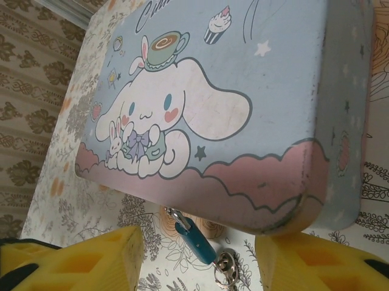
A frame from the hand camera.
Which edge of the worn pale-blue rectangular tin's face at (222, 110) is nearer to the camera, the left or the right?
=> Right
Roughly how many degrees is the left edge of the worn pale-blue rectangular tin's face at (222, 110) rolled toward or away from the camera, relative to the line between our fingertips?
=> 43 degrees away
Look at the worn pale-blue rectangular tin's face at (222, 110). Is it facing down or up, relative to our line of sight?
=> Up
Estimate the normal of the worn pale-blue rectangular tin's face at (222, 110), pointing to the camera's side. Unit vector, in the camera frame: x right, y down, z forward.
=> (-0.69, -0.25, -0.68)
